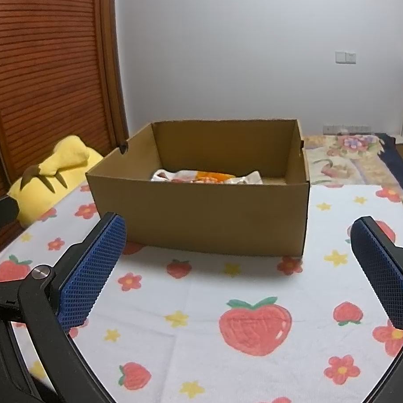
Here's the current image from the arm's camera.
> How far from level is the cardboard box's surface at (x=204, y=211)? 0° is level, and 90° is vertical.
87°.
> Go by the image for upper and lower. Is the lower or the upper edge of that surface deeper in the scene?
The lower edge.
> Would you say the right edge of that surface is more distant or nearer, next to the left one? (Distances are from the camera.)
Nearer.
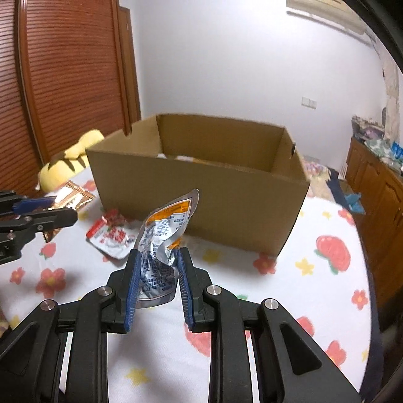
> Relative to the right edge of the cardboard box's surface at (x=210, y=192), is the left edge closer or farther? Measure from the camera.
Farther.
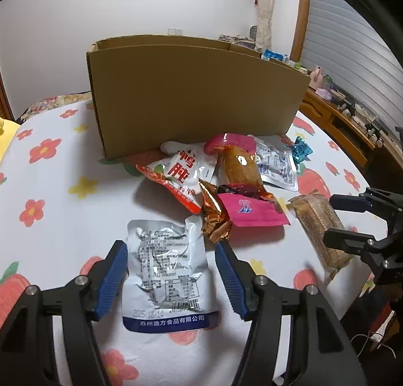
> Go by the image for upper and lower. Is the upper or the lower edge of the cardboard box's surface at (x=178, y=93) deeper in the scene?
The lower edge.
